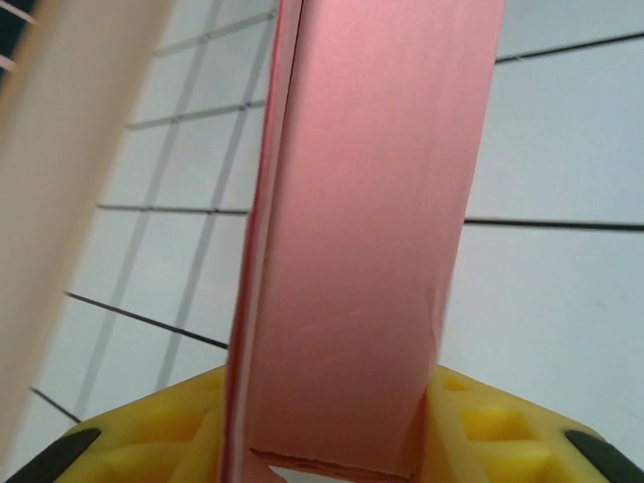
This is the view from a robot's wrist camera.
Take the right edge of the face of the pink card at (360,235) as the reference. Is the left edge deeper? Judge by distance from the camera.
no
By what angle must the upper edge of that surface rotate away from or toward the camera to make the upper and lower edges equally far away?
turn it 1 degree toward the camera
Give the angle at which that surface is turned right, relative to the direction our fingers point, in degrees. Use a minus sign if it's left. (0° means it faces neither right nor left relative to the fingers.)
14
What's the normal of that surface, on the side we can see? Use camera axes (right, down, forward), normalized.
x=0.21, y=-0.01, z=-0.98
